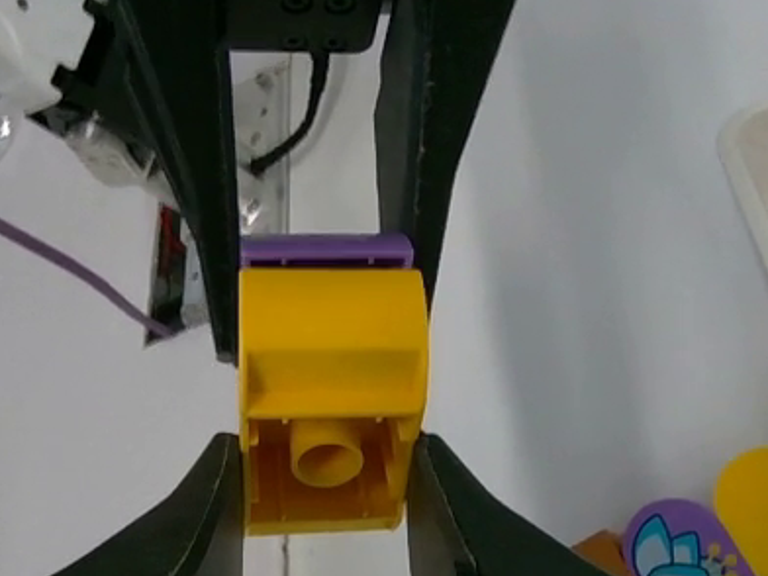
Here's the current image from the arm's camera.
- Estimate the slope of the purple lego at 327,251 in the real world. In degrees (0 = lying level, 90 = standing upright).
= 44°
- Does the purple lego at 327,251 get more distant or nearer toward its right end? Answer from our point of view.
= More distant
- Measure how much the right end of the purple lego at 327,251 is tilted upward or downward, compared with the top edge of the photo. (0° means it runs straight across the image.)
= 0°
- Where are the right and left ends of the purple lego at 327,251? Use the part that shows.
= 412,251 and 241,251
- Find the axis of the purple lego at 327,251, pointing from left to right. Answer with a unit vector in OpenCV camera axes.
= x=0.97, y=-0.01, z=0.24
